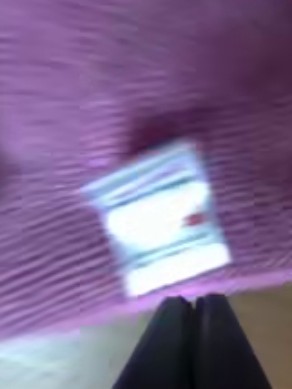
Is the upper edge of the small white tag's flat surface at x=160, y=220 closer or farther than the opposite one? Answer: closer
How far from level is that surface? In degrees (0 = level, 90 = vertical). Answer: 6 degrees
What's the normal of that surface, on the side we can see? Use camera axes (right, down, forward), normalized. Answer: x=-0.12, y=0.31, z=-0.94
